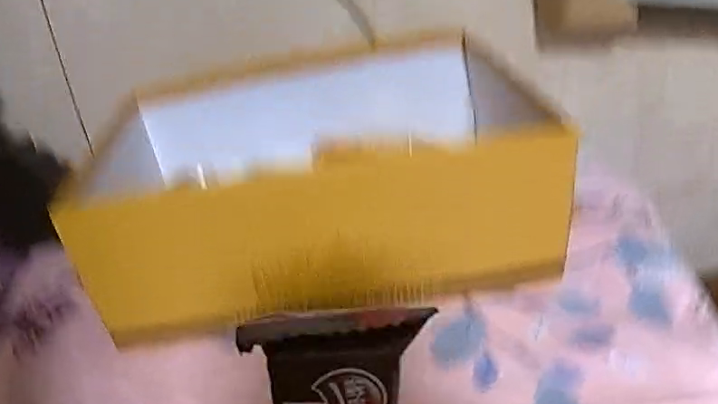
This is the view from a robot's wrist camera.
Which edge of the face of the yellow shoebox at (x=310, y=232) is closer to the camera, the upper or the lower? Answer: The upper edge.
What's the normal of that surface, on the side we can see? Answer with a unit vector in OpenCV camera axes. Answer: [0.12, 0.53, -0.84]
